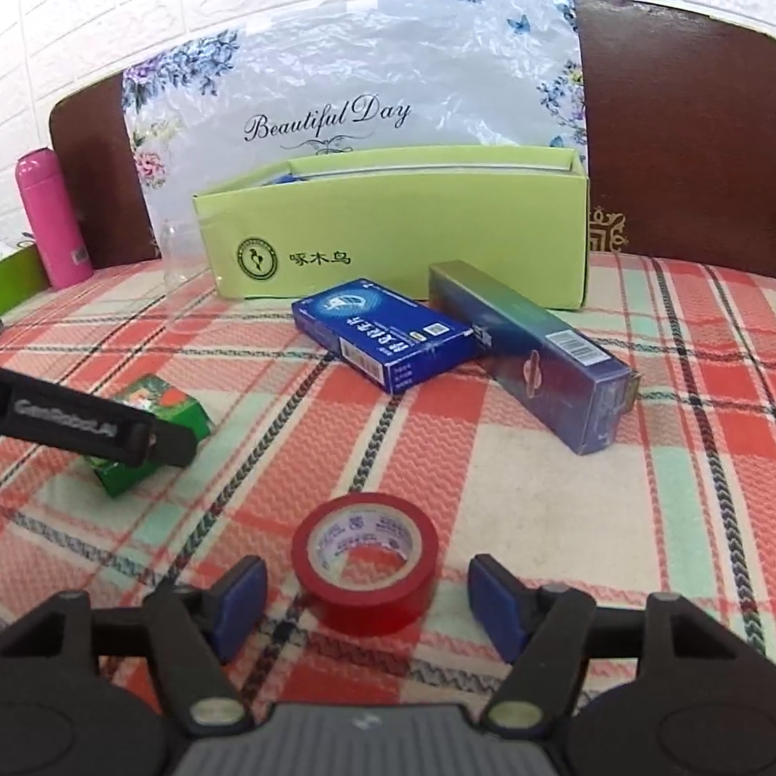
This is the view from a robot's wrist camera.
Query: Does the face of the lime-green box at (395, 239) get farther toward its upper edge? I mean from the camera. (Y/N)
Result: N
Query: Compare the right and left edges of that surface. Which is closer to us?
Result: right
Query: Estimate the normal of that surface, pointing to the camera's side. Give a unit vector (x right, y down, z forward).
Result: [-0.29, 0.56, -0.77]
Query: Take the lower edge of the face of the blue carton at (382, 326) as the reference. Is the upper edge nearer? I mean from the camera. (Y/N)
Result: N
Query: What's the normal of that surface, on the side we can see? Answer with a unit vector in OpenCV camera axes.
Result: [-0.10, -0.82, -0.56]
